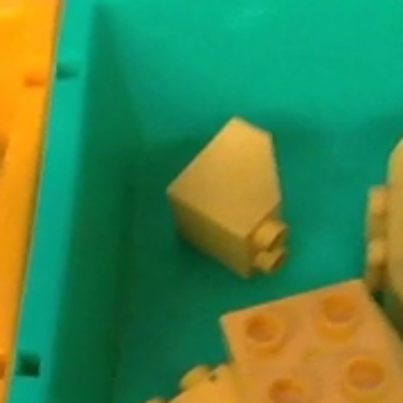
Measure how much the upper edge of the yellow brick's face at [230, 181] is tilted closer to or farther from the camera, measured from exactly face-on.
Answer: 28° farther
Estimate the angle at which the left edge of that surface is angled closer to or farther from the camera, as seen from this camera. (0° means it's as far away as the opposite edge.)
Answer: 5° farther
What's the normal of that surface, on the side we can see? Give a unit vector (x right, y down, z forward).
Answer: x=-0.10, y=-0.45, z=-0.89
